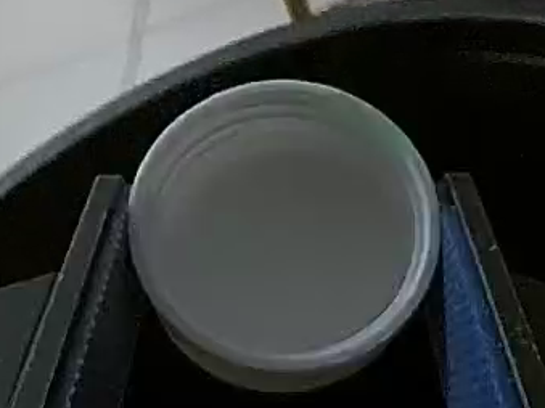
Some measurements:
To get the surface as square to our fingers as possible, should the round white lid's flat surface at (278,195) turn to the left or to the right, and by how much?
Turn it 4 degrees left
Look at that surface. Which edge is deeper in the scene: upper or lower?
Upper
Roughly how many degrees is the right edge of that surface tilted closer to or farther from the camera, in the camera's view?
4 degrees farther
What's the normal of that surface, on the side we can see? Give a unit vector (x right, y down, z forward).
(0.06, -0.27, -0.96)
